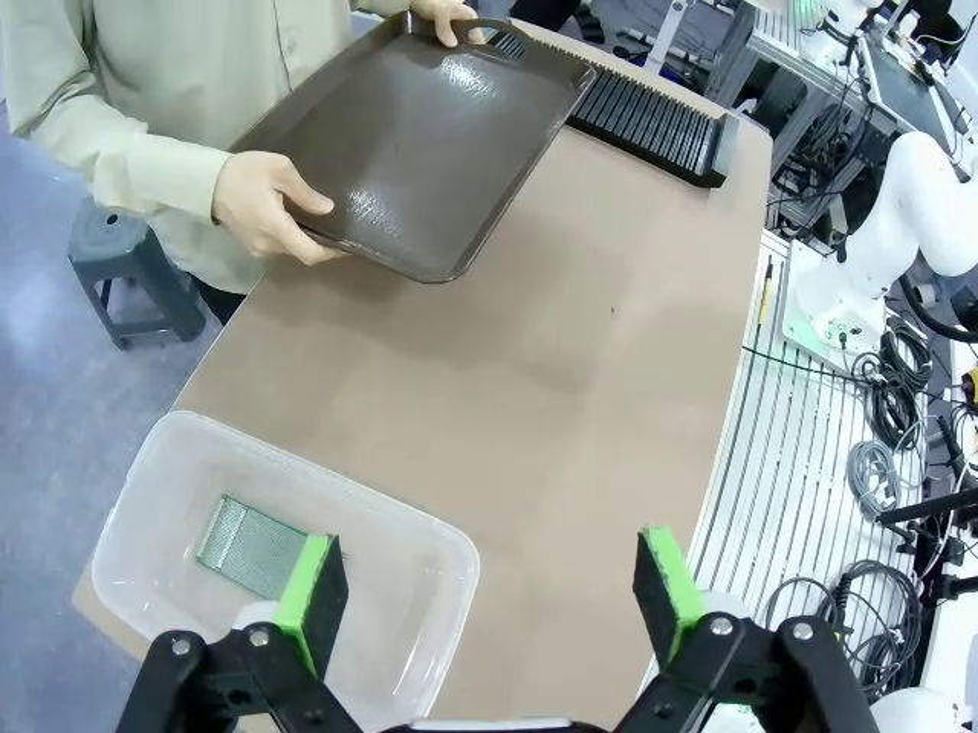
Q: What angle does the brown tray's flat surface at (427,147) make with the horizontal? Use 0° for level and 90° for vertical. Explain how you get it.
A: Normal (right, down, forward): x=0.08, y=-0.43, z=-0.90
Up: x=0.14, y=-0.40, z=-0.90
Result: 4°
